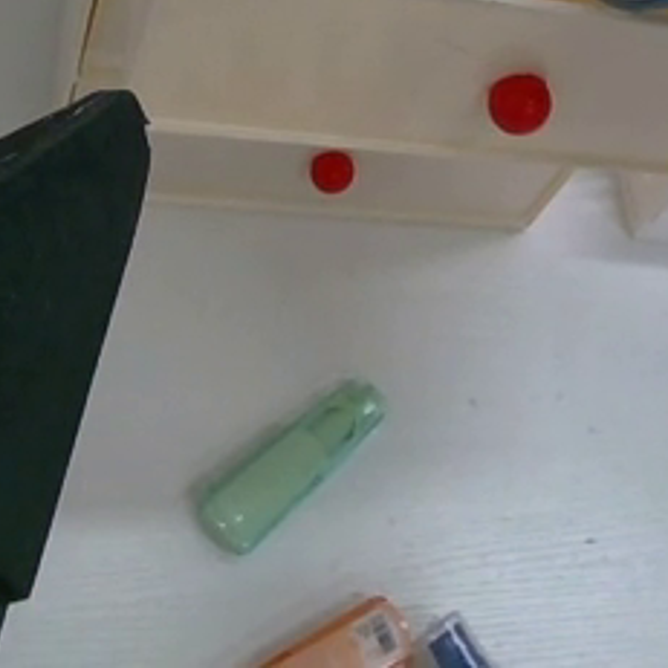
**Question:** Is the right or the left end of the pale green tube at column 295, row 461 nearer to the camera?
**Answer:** the left end

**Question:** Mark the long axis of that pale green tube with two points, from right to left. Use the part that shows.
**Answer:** column 374, row 390 and column 209, row 537

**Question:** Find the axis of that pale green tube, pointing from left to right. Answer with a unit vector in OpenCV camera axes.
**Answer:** (0.67, -0.52, 0.53)

